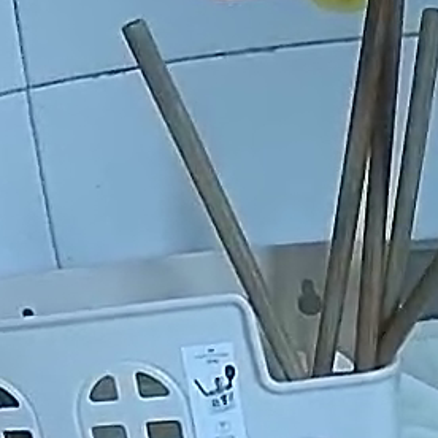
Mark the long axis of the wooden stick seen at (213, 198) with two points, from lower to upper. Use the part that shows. (294, 378) and (132, 21)
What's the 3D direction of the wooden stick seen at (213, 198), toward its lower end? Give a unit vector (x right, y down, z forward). (0.39, 0.86, 0.33)
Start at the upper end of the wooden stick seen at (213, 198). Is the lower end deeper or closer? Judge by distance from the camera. Deeper.
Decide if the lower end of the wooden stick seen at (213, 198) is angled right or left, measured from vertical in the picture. Right.
